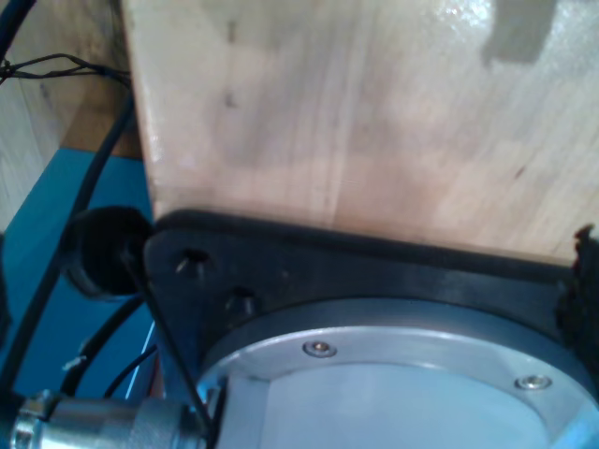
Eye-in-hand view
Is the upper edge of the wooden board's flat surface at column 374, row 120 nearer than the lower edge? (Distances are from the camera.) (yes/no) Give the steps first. Normal (right, down, forward): [-0.12, 0.71, -0.70]
Result: yes
